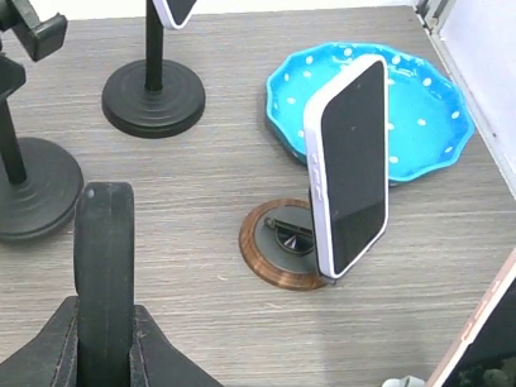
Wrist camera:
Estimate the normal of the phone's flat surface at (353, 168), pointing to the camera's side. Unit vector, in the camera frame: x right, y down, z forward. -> x=0.78, y=0.25, z=-0.58
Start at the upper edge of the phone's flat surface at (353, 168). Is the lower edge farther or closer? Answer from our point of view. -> Farther
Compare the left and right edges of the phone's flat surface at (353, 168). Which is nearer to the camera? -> Left
